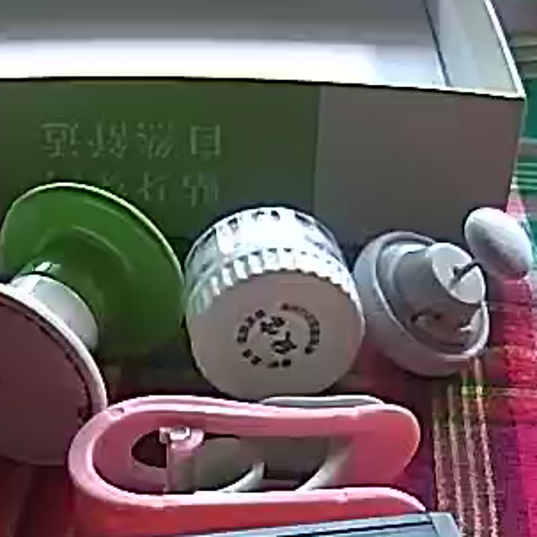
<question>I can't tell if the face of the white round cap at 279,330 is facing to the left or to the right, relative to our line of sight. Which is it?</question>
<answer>To the right</answer>
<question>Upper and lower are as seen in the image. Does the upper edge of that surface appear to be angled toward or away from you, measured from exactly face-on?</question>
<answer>Toward me</answer>
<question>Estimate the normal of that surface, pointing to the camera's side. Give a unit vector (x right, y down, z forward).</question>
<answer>[0.15, 0.52, -0.84]</answer>
